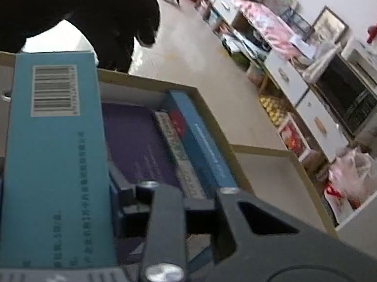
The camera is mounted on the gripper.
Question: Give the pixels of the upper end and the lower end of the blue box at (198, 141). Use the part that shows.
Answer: (171, 89) and (224, 194)

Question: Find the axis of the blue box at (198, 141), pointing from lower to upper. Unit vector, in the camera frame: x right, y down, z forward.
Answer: x=-0.38, y=-0.74, z=0.56

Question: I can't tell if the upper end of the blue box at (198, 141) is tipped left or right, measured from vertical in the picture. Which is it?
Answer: left

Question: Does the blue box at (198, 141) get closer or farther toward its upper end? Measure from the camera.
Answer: farther

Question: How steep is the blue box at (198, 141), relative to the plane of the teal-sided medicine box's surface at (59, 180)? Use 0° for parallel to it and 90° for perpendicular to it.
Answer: 7°

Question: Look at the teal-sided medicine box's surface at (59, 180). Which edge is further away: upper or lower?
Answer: upper

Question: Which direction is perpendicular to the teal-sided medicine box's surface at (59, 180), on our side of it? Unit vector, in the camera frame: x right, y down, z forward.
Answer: x=0.26, y=-0.56, z=-0.79

